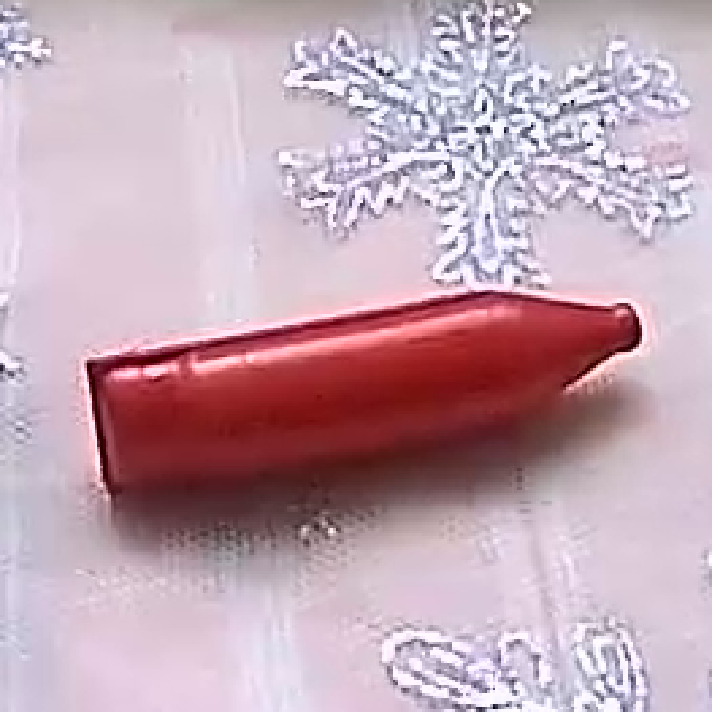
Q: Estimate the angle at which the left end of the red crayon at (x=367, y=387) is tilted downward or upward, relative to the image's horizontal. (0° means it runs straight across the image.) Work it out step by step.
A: Ends: left (x=90, y=433); right (x=643, y=333)
Result: Downward by 10 degrees.
